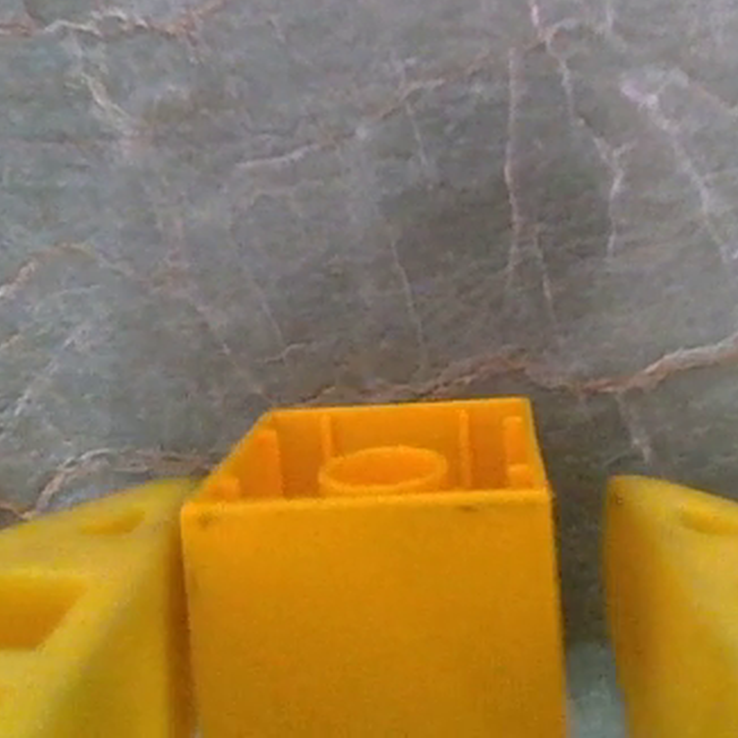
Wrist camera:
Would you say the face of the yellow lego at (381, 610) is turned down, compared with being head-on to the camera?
Yes
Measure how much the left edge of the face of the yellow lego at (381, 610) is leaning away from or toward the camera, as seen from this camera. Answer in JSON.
{"direction": "away", "degrees": 7}
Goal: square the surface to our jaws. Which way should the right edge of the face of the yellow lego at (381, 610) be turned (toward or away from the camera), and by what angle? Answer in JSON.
{"turn": "away", "degrees": 4}
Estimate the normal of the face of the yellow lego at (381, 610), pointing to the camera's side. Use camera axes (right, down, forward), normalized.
x=-0.12, y=0.21, z=-0.97
